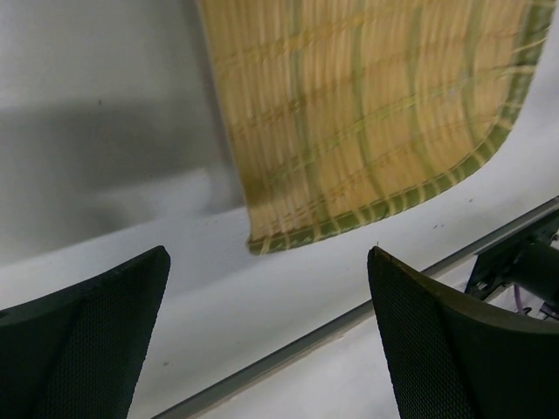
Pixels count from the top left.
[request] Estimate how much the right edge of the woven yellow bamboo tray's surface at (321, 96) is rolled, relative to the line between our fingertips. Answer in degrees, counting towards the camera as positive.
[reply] -38
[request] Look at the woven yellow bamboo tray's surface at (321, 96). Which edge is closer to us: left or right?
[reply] Left
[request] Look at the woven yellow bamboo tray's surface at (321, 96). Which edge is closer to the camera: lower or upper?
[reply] Upper
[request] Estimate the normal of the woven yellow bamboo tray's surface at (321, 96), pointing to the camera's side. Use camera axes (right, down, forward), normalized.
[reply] x=0.61, y=0.34, z=-0.71
